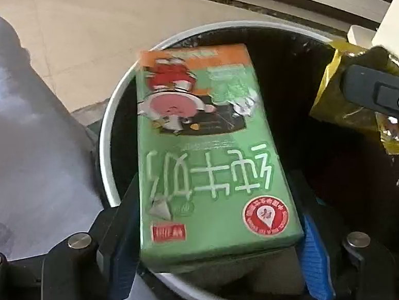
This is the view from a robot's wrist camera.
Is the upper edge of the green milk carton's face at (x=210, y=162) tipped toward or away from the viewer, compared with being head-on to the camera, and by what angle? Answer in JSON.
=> {"direction": "away", "degrees": 26}
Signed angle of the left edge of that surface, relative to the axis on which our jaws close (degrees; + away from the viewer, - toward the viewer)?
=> -4
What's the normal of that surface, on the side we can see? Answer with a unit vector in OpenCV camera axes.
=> [0.03, -0.48, -0.88]
